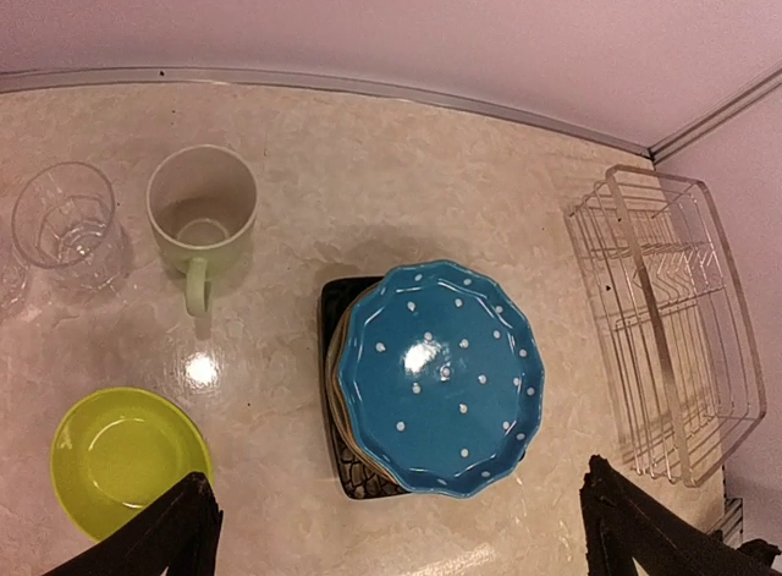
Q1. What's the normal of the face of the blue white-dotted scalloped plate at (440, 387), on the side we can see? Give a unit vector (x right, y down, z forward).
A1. (0.42, -0.30, -0.86)

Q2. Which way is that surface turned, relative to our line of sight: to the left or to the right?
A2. Right.

